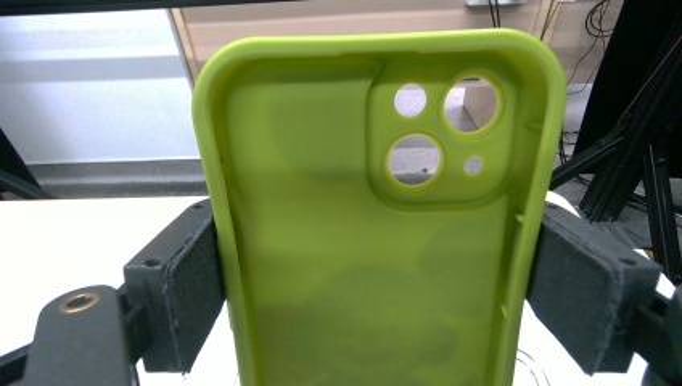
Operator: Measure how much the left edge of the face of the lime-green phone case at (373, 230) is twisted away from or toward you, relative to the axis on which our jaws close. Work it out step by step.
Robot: Normal (right, down, forward): [0.01, 0.33, -0.95]
Line between the fingertips: [1.00, 0.01, 0.01]
Result: 0 deg.
